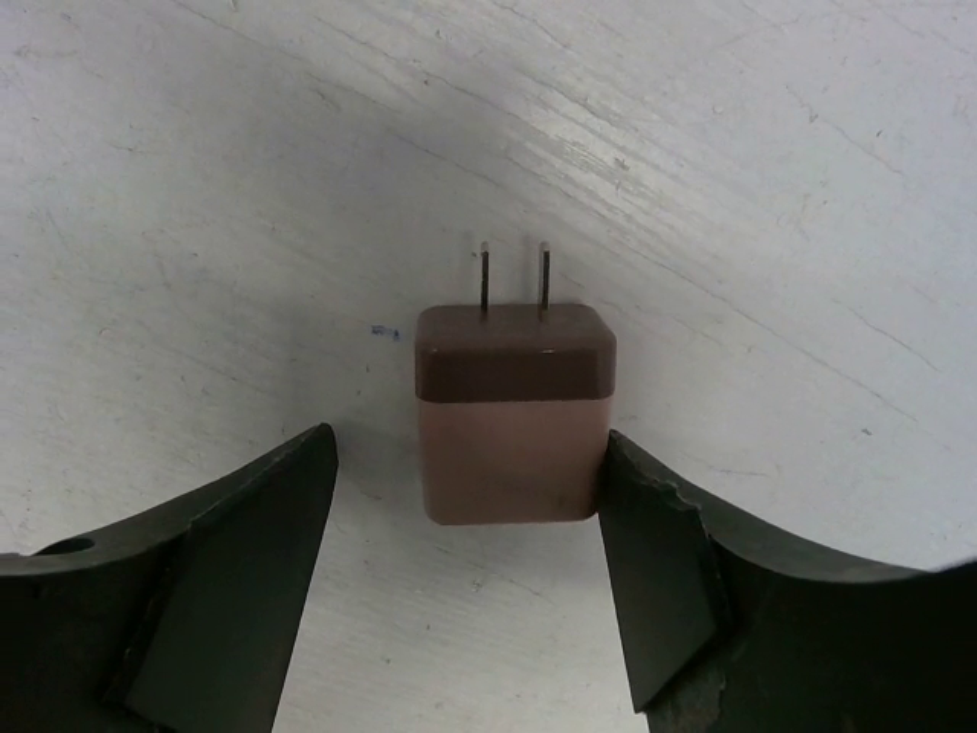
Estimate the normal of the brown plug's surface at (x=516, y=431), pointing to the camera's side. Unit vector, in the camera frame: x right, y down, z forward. (0.05, 0.36, -0.93)
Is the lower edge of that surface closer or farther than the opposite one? farther
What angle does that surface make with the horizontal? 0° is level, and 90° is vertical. 1°
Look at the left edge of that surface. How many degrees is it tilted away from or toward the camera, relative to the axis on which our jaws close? 3° toward
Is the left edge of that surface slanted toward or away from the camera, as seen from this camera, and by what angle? 6° toward
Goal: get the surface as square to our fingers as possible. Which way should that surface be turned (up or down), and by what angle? turn it 29° down
